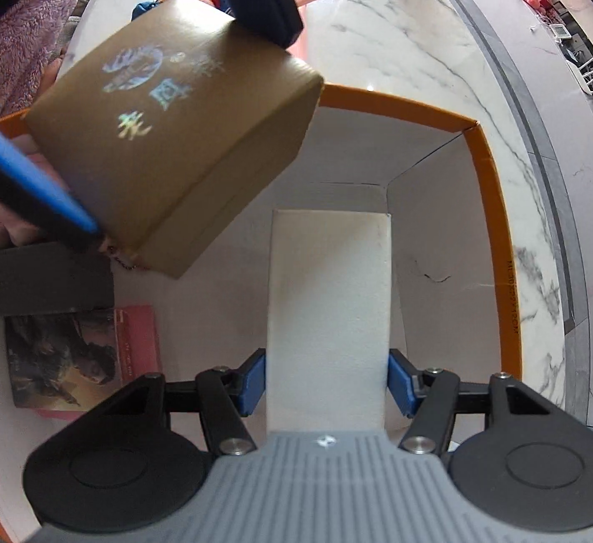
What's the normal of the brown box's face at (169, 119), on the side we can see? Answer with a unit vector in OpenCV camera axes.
[0.26, 0.04, -0.97]

